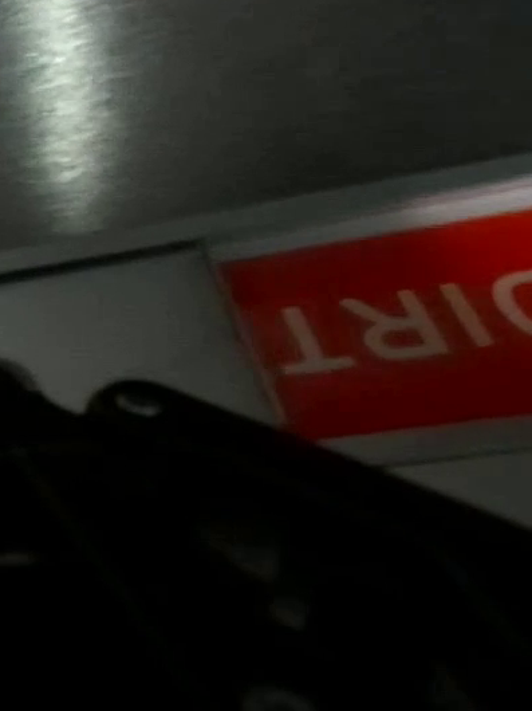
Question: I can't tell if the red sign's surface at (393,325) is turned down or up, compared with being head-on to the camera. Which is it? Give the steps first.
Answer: Normal (right, down, forward): x=0.12, y=-0.55, z=-0.83
Result: Up.

